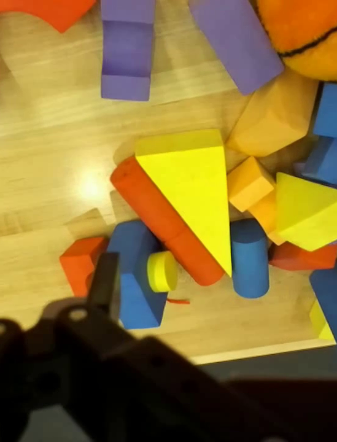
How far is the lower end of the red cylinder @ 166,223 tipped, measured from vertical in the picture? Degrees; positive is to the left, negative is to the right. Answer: -40
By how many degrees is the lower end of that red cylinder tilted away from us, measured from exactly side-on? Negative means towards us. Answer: 28
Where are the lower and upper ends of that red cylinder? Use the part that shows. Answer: 215,282 and 117,165
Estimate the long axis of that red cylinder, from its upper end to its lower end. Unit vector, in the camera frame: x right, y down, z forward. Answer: (0.57, 0.69, 0.45)
